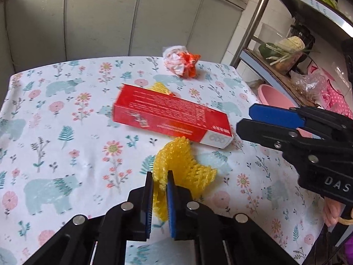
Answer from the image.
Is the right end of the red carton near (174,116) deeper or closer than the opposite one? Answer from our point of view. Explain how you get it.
Ends: right (233,134); left (115,101)
Axis, left to right (right, down, forward): x=0.95, y=0.25, z=0.18
Result: deeper
